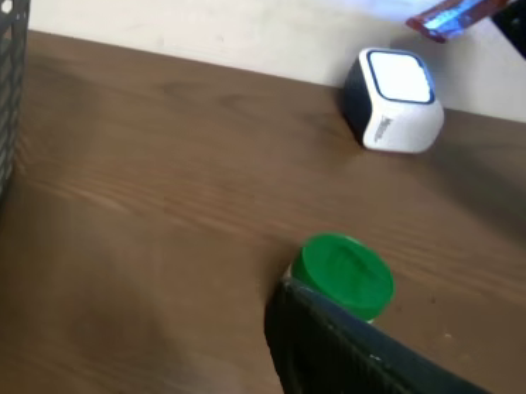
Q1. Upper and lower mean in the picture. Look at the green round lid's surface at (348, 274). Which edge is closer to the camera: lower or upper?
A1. lower

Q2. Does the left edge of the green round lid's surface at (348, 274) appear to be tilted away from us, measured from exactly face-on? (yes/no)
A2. no

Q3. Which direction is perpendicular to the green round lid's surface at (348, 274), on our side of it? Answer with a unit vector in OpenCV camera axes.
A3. [0.31, -0.64, -0.71]

